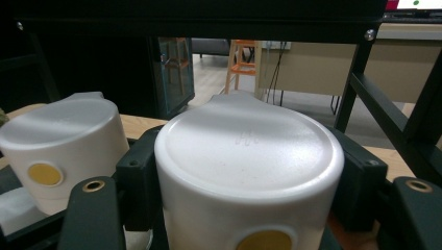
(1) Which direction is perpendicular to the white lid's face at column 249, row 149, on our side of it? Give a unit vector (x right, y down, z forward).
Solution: (-0.02, -0.86, -0.50)
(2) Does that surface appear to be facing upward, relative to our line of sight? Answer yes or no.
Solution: Yes
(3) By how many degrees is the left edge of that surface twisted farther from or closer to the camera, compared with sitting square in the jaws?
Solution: 2° farther
